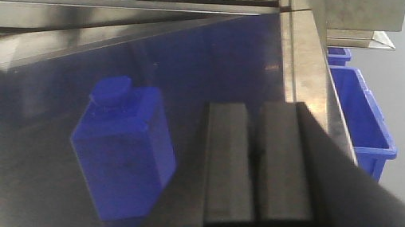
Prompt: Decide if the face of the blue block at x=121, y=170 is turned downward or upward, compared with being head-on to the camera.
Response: downward

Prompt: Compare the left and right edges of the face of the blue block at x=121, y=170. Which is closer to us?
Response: the right edge

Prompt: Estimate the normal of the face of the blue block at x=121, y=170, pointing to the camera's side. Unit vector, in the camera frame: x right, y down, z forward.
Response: x=-0.09, y=0.57, z=-0.82

